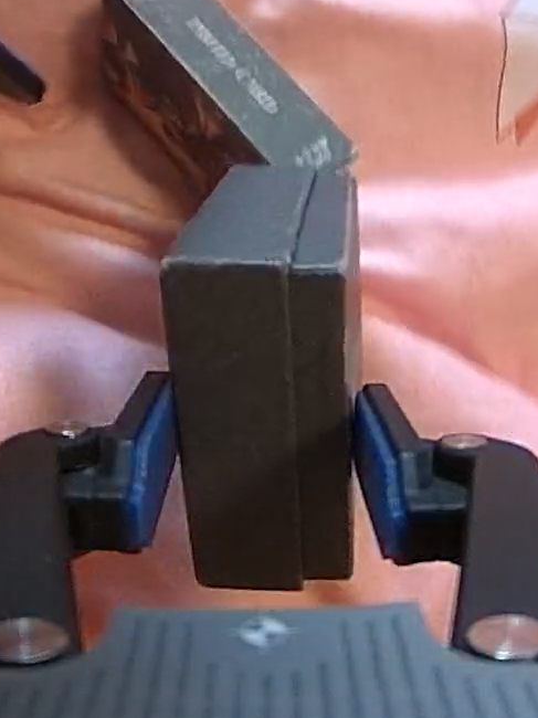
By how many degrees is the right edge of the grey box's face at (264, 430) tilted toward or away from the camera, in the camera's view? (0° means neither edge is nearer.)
toward the camera by 3 degrees

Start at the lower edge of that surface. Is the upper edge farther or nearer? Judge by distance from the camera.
nearer

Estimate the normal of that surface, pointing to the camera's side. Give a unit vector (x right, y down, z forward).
(-0.05, 0.44, -0.90)

